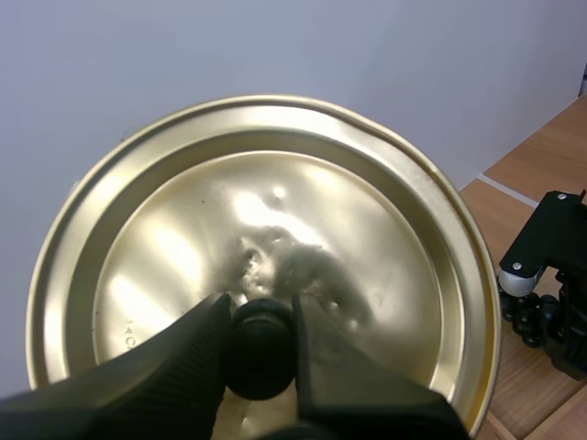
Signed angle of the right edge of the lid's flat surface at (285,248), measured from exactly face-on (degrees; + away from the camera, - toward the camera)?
-2
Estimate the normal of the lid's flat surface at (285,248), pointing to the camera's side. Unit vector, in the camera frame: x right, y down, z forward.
(-0.01, -0.03, -1.00)
